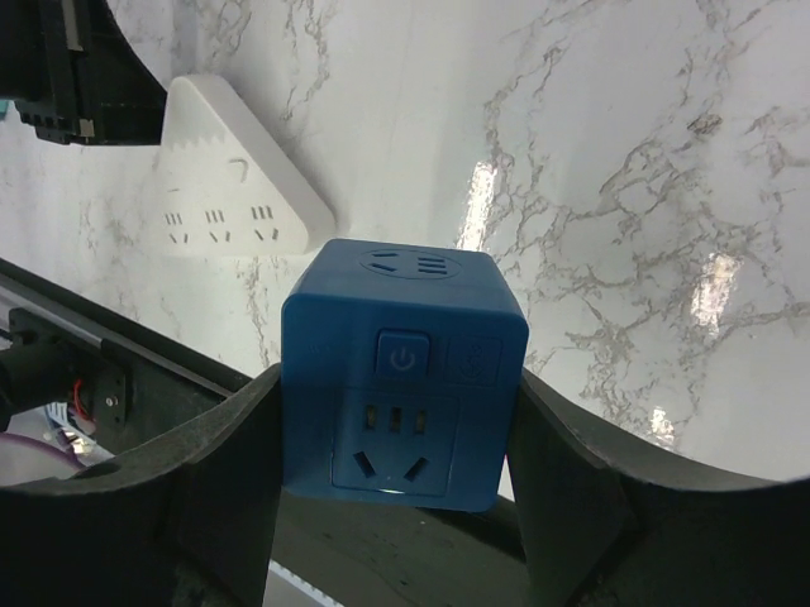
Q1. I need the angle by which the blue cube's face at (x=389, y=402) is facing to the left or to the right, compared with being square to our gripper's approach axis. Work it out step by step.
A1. Normal (right, down, forward): (0.00, 0.30, -0.95)
Fingers: (-0.01, -0.76, 0.65)
Result: To the left by 1°

